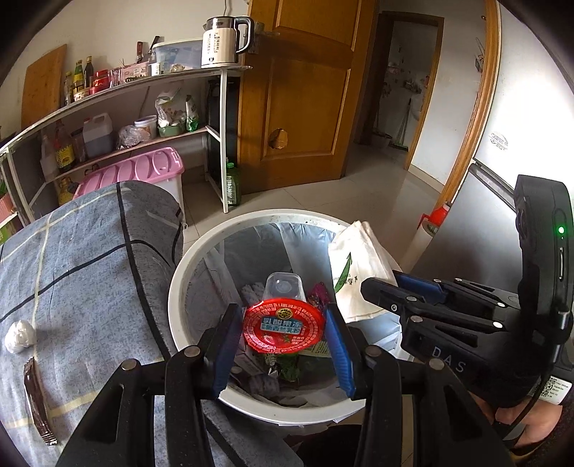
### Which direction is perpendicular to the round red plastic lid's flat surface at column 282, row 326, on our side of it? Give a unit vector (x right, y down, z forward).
[0.00, 0.33, -0.94]

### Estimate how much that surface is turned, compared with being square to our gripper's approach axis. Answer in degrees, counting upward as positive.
-9

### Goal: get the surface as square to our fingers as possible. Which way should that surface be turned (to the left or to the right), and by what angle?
turn it 1° right

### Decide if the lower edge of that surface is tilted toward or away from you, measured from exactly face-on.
away

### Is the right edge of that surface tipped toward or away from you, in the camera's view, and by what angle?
2° toward

